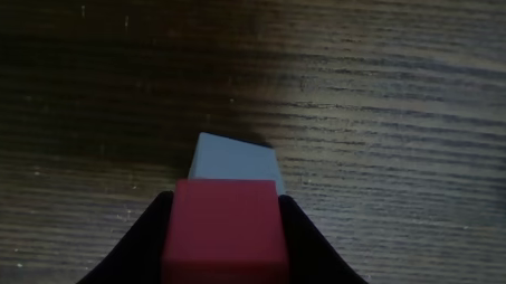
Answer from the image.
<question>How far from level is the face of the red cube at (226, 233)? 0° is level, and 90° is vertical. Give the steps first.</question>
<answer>Normal (right, down, forward): x=0.06, y=-0.87, z=-0.48
Up: x=0.09, y=0.44, z=-0.89
Result: 87 deg</answer>
